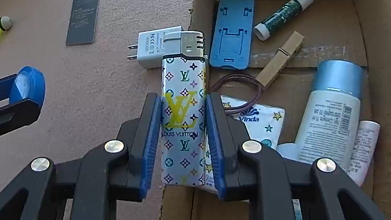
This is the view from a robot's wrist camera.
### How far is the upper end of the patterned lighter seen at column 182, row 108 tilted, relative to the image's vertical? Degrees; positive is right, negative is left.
2

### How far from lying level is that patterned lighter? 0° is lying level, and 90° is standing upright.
15°.

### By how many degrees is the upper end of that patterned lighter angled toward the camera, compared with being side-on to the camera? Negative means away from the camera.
2

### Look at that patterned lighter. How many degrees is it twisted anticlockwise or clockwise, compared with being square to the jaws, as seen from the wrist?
2° clockwise.

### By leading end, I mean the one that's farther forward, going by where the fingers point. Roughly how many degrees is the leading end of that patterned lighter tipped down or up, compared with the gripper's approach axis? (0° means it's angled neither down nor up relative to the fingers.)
60° up.

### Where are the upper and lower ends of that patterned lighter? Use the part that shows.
column 184, row 31 and column 180, row 186

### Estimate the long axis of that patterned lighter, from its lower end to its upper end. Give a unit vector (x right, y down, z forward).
[0.02, -1.00, -0.03]

